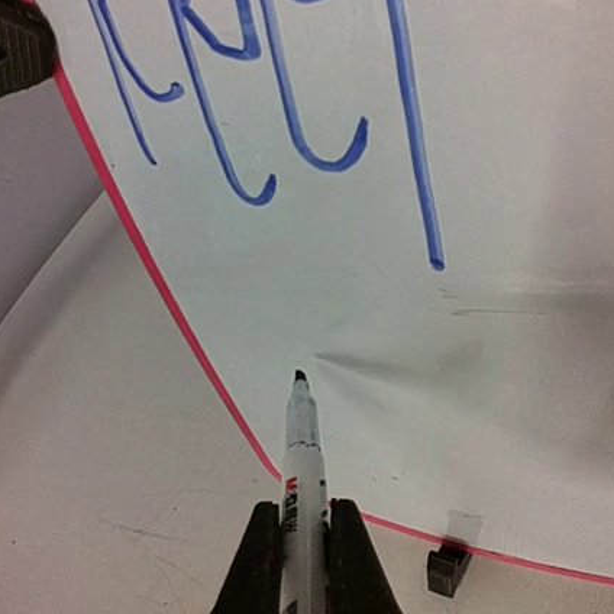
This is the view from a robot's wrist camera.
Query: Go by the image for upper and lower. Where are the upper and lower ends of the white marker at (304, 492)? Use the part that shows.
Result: (302, 371) and (307, 613)
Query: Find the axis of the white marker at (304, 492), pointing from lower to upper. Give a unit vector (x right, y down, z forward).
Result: x=-0.02, y=-0.36, z=0.93
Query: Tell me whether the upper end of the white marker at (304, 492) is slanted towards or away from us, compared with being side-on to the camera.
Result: Away.
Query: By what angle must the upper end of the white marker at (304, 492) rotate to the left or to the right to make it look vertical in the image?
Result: Turn it right by 1 degree.
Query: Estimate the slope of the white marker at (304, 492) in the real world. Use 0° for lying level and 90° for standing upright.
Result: 32 degrees.
